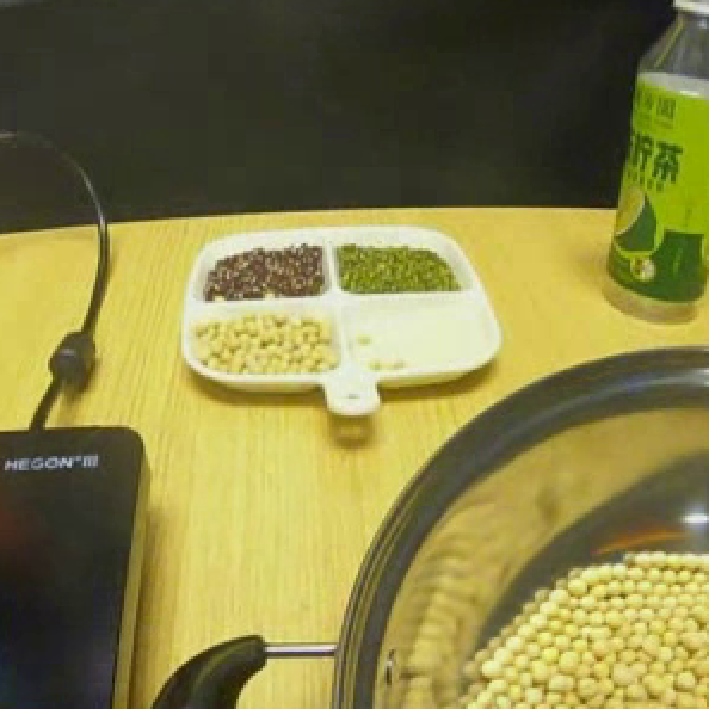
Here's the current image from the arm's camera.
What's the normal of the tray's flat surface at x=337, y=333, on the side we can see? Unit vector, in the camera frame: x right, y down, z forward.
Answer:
x=-0.03, y=-0.81, z=-0.59
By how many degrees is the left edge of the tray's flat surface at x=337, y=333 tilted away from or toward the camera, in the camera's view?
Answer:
Away by 5°
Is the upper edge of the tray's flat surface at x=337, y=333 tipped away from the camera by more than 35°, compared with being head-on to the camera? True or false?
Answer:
True
